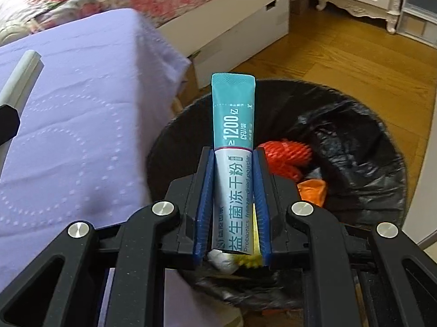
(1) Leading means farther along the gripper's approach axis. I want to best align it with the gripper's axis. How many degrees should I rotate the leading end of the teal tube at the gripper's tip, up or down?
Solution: Turn it 36 deg down.
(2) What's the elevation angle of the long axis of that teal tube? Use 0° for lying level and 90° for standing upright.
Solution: 9 deg.
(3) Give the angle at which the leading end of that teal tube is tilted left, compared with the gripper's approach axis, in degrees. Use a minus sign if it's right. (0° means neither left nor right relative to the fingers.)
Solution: 0
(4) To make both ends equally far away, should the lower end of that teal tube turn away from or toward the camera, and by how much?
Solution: Turn it 26 deg away from the camera.
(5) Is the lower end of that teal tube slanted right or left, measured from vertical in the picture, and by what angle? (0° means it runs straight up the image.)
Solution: 0 deg.
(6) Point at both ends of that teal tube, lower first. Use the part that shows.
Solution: (x=233, y=254) and (x=233, y=73)
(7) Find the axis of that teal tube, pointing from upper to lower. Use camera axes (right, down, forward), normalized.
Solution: [-0.03, 0.92, -0.40]
